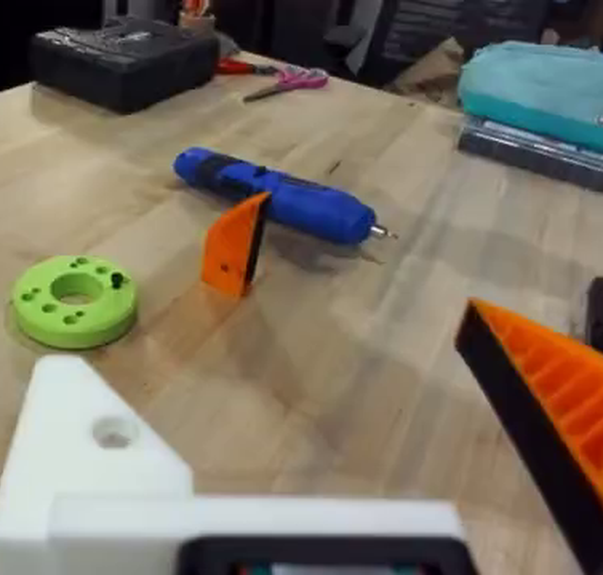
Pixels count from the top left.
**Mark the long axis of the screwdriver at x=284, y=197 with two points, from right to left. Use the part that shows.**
x=394, y=240 and x=177, y=155

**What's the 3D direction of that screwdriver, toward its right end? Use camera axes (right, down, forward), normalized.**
(0.88, 0.41, -0.23)

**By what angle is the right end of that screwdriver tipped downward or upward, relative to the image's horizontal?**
Down by 21°.

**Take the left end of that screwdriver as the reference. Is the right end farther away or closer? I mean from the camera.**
Closer.

